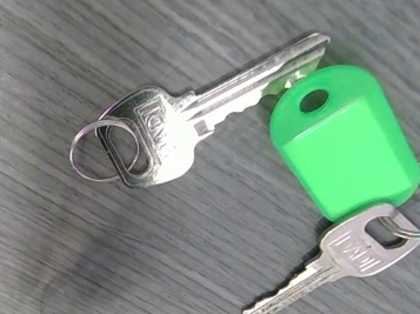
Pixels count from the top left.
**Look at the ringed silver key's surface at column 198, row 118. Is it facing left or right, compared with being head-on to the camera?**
Right

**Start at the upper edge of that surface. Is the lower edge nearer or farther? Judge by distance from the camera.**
Farther

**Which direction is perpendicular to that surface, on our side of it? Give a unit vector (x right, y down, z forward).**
(0.17, 0.37, -0.91)

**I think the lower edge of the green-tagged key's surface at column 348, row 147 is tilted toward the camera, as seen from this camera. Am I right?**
No

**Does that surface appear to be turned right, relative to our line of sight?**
Yes

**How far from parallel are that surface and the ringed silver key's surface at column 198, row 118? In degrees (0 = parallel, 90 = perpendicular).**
10 degrees

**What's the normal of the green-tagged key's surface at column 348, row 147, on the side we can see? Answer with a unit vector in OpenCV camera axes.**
(0.18, 0.52, -0.83)

